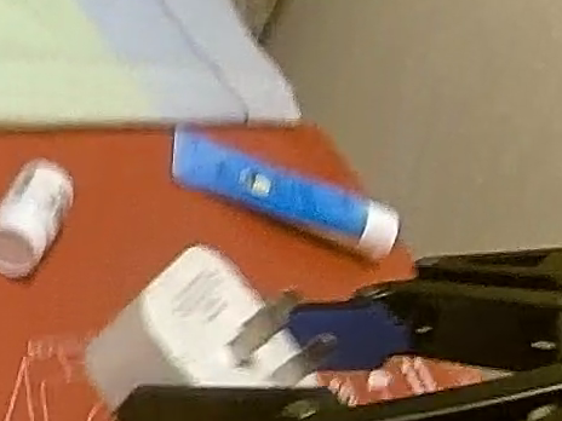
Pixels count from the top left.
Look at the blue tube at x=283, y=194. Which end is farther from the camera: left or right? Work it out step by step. Ends: left x=169, y=149; right x=394, y=241
Axis, right to left (right, down, forward): x=-0.92, y=-0.35, z=-0.17
Result: Right
